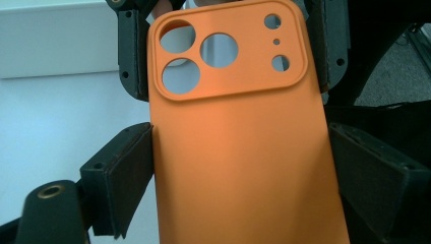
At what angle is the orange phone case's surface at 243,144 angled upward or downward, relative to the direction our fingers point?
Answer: Upward by 27°
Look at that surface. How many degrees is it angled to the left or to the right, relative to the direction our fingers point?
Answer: To the left by 4°
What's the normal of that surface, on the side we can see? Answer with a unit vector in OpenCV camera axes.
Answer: x=-0.06, y=-0.17, z=-0.98
